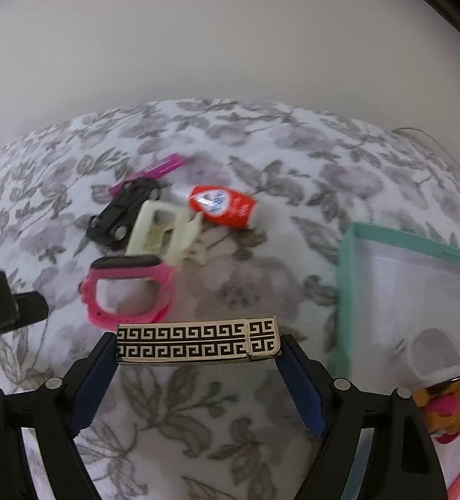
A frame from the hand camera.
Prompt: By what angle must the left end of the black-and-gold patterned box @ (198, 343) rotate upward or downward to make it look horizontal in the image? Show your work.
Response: Ends: left (116, 344); right (280, 337)
Result: Turn it 3° upward

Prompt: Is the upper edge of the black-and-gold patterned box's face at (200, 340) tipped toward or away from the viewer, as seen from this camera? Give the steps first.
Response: Normal (right, down, forward): [0.07, -0.64, -0.77]
Result: Away from the viewer

